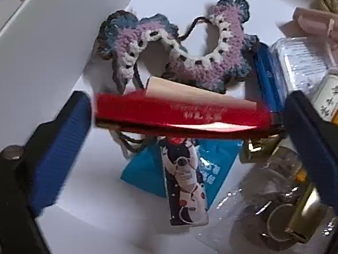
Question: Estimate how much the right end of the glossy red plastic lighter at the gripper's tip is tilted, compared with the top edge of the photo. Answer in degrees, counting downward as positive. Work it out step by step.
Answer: Ends: right (277, 126); left (94, 107)
Result: 6

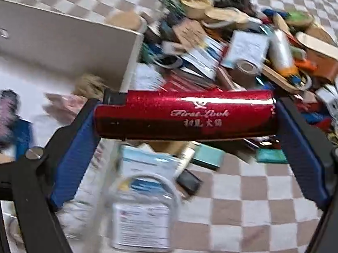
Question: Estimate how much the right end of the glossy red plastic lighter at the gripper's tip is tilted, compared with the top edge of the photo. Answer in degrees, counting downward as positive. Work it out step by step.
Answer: Ends: right (276, 110); left (95, 115)
Result: -2

